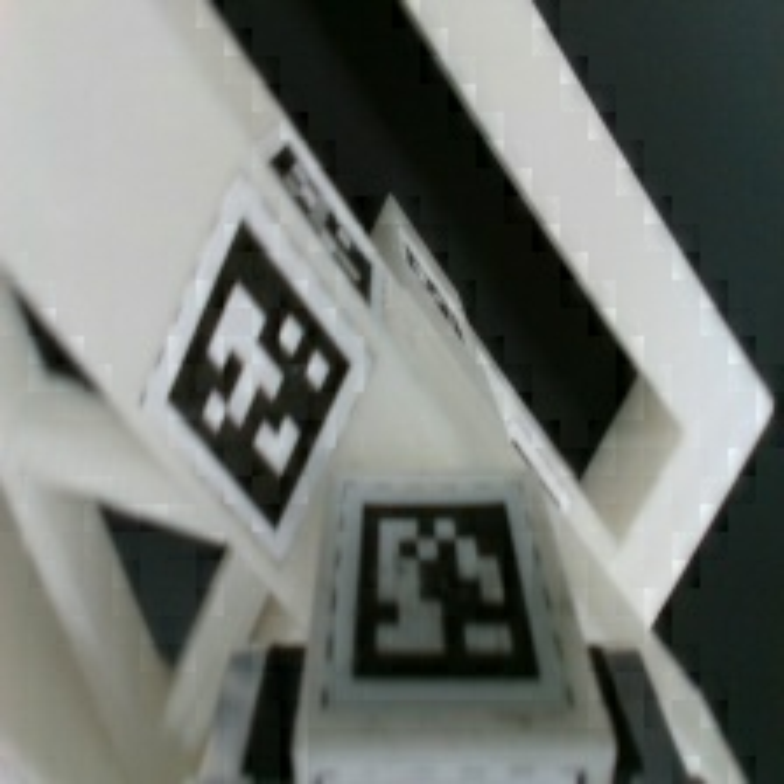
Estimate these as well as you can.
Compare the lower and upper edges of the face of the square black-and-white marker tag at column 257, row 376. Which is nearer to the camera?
upper

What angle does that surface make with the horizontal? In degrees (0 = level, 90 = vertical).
3 deg

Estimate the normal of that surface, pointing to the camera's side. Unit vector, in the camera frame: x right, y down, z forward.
[0.00, 0.32, -0.95]

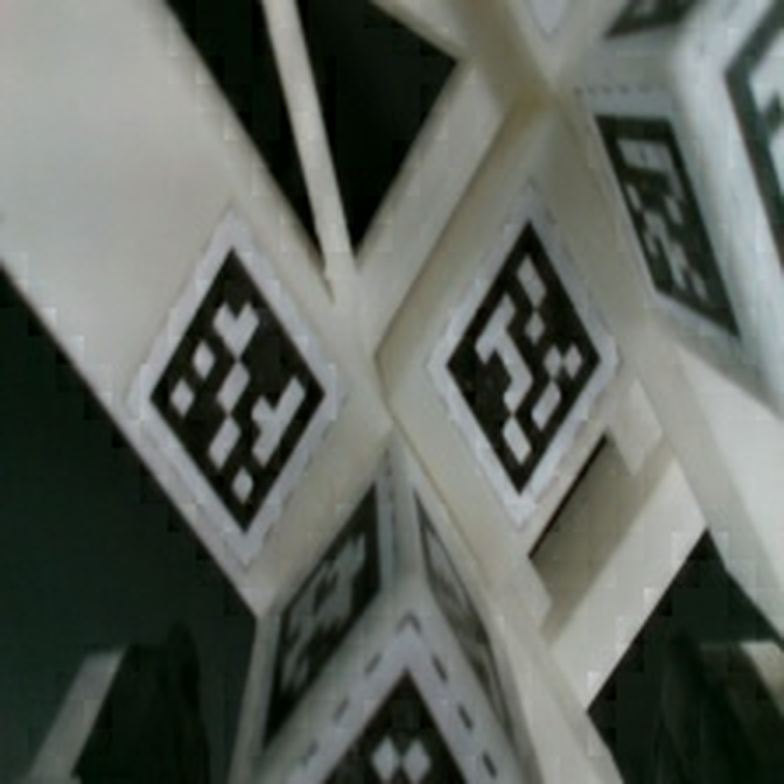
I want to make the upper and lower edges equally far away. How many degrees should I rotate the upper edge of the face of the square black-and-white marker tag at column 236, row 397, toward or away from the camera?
turn it 17 deg away from the camera

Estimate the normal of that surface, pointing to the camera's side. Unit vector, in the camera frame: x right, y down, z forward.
[0.14, 0.28, -0.95]

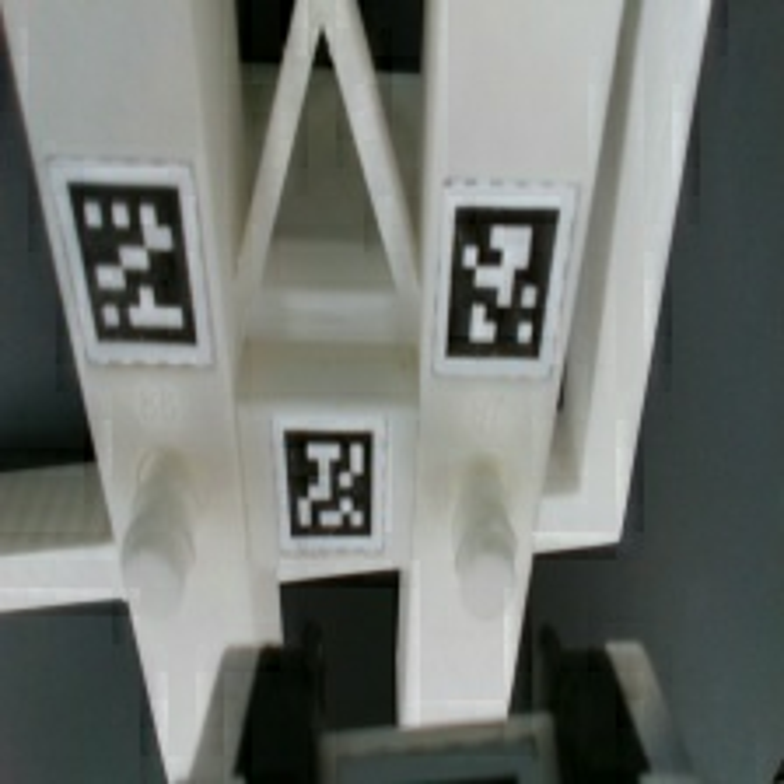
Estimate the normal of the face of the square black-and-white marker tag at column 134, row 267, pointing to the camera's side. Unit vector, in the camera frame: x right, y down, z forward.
[0.03, 0.63, -0.78]

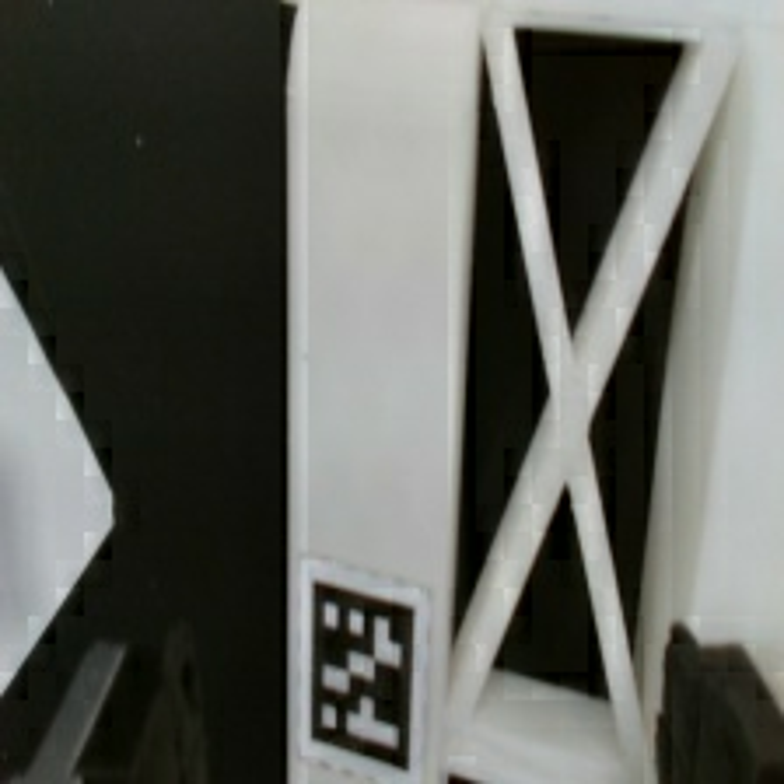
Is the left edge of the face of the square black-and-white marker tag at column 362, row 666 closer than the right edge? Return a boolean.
false

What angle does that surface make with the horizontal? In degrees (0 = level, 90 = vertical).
1 deg

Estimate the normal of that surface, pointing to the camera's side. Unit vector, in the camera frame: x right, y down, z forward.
[-0.22, 0.30, -0.93]

